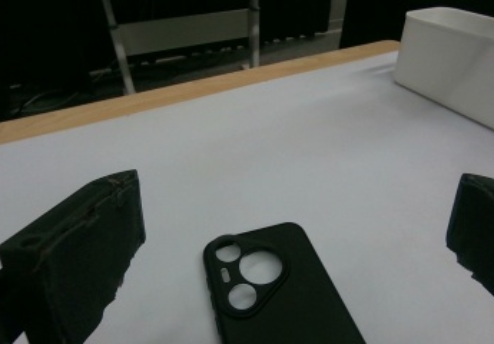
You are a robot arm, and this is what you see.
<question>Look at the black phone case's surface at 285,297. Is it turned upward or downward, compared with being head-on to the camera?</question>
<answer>Upward</answer>
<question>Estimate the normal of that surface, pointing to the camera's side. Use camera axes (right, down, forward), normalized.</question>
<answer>[-0.01, -0.77, -0.64]</answer>
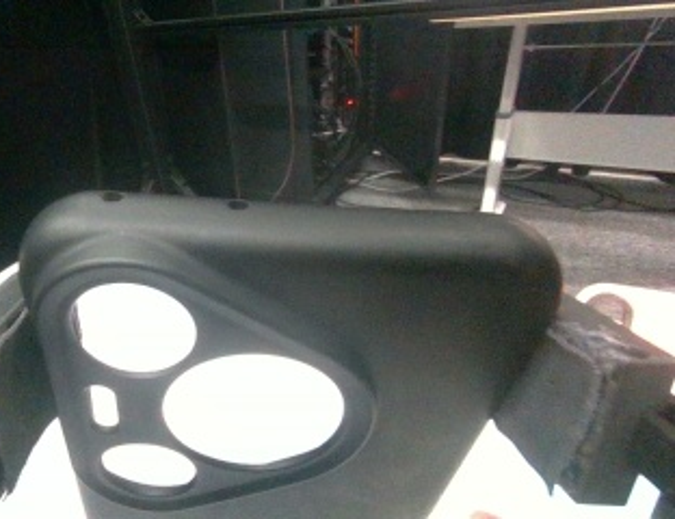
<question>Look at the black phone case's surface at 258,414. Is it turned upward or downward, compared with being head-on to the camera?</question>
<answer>Downward</answer>
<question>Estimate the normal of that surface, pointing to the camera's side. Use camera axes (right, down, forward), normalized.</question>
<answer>[0.18, 0.46, -0.87]</answer>
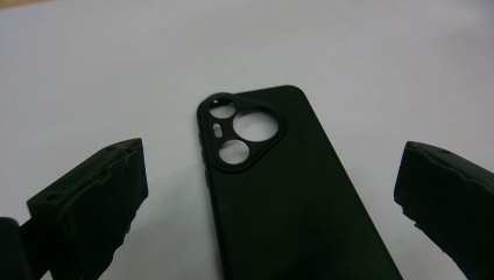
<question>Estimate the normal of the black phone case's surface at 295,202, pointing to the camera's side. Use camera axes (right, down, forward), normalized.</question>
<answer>[0.01, -0.60, -0.80]</answer>
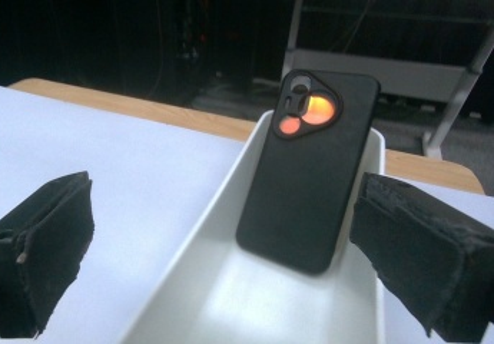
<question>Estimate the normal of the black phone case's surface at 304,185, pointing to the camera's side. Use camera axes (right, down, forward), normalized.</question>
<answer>[-0.20, -0.15, -0.97]</answer>
